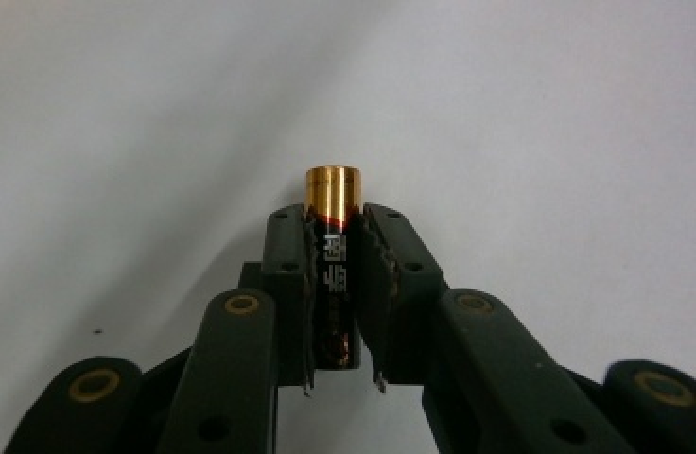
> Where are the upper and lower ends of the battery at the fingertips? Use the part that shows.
column 332, row 165 and column 336, row 369
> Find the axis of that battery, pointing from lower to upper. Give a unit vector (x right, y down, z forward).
[-0.02, -1.00, 0.05]
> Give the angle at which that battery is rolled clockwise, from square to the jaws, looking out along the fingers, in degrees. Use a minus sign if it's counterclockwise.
-1
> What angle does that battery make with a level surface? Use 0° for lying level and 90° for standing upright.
6 degrees
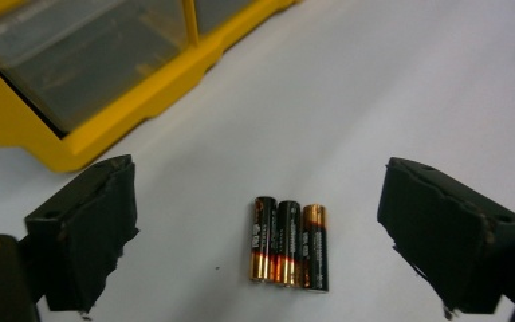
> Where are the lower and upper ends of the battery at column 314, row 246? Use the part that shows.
column 315, row 291 and column 314, row 204
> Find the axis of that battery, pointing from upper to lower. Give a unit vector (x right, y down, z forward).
[-0.07, 0.90, -0.43]
